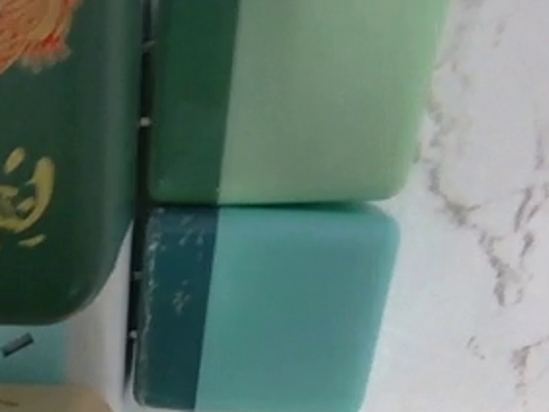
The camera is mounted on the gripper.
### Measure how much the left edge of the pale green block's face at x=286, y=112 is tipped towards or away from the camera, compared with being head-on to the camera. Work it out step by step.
Normal (right, down, forward): [0.17, 0.20, -0.96]
Result: 10° towards

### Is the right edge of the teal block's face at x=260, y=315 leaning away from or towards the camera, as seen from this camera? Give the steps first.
Normal (right, down, forward): [0.17, 0.14, -0.98]
Result: Away

